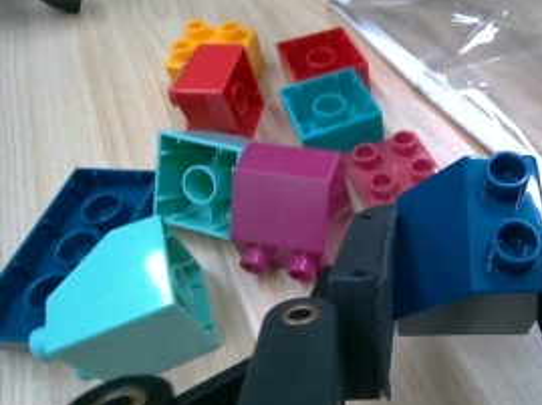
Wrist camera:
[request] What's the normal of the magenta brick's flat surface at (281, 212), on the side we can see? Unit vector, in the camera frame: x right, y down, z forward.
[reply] x=-0.43, y=0.15, z=-0.89
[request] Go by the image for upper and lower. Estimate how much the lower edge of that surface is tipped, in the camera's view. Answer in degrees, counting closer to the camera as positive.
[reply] -11
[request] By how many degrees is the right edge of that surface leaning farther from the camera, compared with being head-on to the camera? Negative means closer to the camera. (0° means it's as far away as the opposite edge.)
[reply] -25
